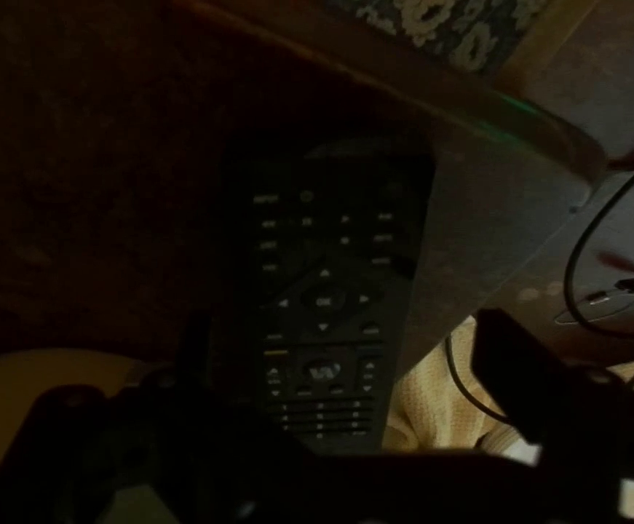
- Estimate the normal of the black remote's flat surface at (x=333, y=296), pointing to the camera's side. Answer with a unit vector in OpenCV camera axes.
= (0.12, 0.68, -0.72)
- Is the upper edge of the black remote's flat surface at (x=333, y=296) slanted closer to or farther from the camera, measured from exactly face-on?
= closer
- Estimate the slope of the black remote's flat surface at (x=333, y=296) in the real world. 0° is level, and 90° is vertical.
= 2°
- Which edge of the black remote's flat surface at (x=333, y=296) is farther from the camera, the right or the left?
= right
